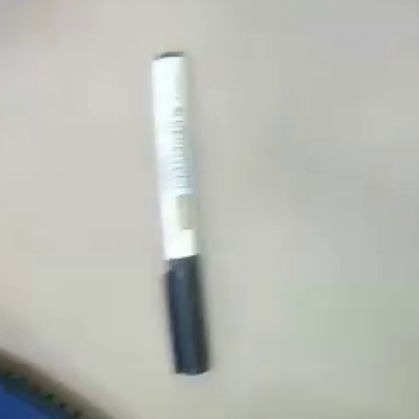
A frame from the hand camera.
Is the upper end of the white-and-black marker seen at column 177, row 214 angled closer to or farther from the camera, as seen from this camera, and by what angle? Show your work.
Ends: upper column 168, row 53; lower column 192, row 374
Axis, lower to upper (right, down, forward): (-0.08, -0.99, 0.10)
Result: Farther by 6°
